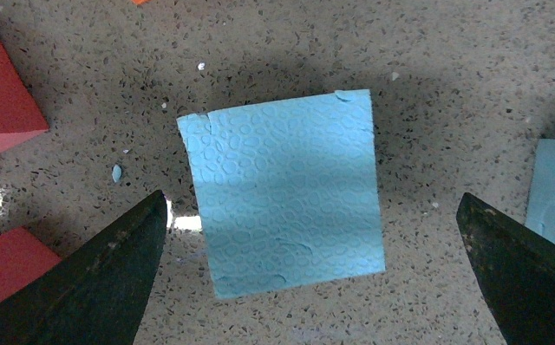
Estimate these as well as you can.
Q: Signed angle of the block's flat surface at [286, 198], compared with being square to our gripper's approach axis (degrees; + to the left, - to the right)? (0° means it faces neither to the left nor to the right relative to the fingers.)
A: -6
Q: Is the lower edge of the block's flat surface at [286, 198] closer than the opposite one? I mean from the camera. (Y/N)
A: N
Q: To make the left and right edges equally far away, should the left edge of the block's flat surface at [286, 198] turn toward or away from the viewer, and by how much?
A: turn it 8° away from the viewer
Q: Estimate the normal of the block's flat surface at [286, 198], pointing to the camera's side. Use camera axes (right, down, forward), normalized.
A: (0.11, 0.15, -0.98)
